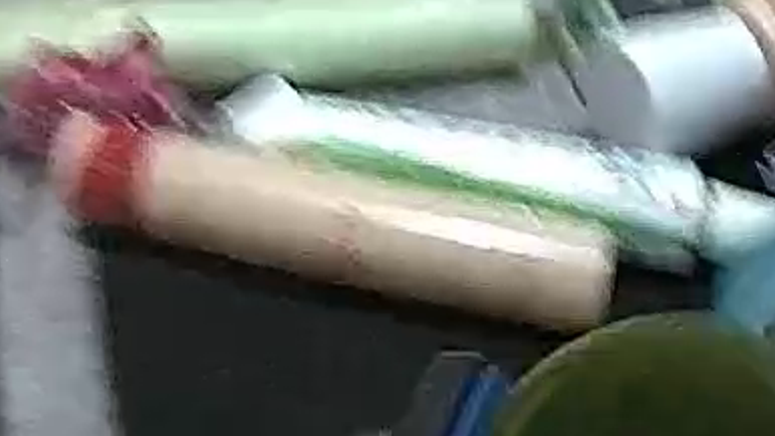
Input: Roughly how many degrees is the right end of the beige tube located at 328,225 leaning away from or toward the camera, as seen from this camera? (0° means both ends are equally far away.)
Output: 13 degrees toward the camera
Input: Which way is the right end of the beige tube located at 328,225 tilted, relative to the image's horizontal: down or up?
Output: down
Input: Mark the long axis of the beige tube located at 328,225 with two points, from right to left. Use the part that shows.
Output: 611,288 and 49,152
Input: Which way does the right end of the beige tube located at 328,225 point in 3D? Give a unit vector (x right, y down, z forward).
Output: (0.96, 0.21, -0.17)
